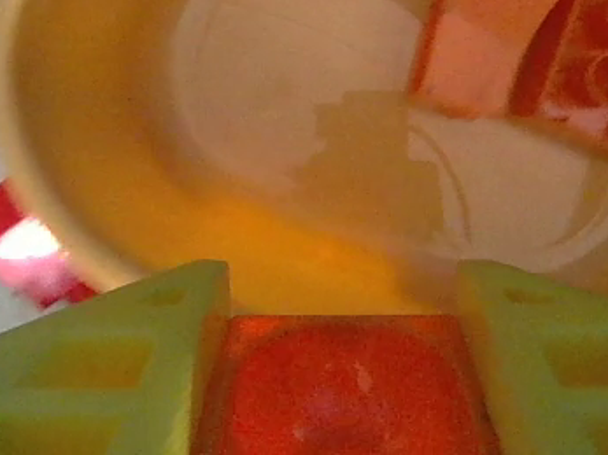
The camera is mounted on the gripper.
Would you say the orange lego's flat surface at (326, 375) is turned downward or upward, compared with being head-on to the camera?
up
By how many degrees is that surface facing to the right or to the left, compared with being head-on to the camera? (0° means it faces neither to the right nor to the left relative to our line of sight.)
left by 1°
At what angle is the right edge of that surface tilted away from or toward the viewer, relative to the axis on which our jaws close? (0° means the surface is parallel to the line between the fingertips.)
0°
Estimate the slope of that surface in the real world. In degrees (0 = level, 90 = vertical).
34°
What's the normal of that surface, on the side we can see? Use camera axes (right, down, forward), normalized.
(-0.05, -0.44, -0.90)
